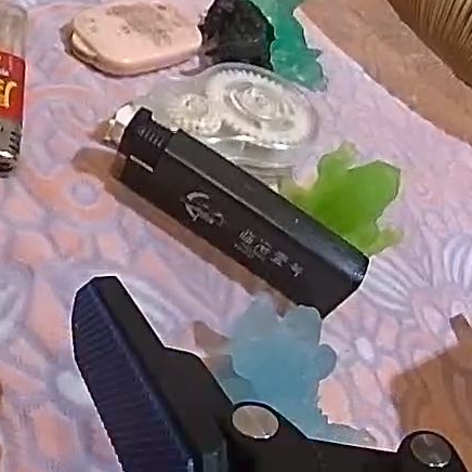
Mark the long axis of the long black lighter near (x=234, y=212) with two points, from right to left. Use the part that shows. (x=350, y=301) and (x=114, y=127)
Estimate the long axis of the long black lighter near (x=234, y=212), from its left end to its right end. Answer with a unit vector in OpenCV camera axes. [0.81, 0.58, 0.08]
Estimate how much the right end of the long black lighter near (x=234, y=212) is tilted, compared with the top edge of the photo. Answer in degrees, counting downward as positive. 36
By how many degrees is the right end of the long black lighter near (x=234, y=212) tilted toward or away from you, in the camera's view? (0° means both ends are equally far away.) 4° away from me.
